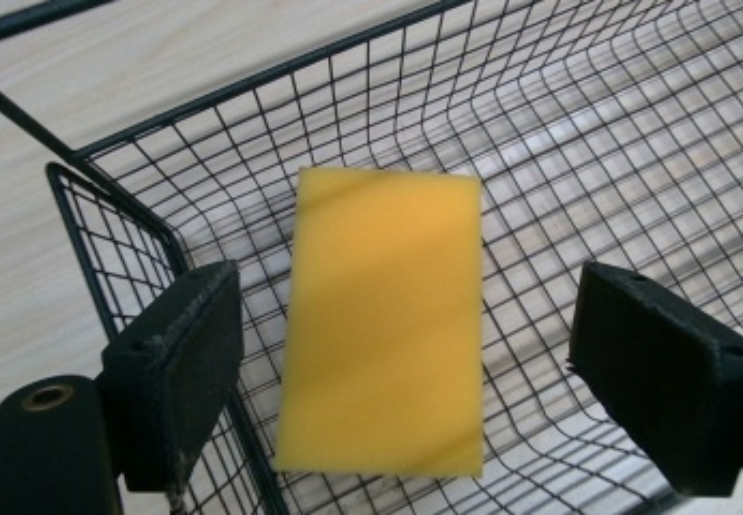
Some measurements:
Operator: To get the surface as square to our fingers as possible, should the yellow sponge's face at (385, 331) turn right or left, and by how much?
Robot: 0 deg.
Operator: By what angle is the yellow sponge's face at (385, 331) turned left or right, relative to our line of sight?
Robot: 2 deg right.
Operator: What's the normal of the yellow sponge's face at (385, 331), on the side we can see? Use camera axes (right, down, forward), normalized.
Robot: x=0.01, y=-0.24, z=-0.97
